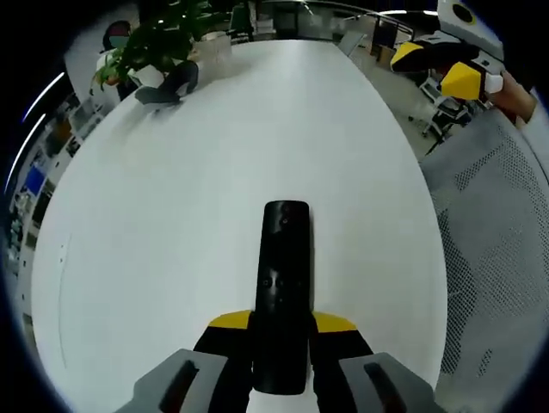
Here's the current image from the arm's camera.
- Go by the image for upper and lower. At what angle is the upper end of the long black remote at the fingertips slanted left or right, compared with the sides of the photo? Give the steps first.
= Ends: upper (286, 200); lower (280, 394)
Result: 2 deg right
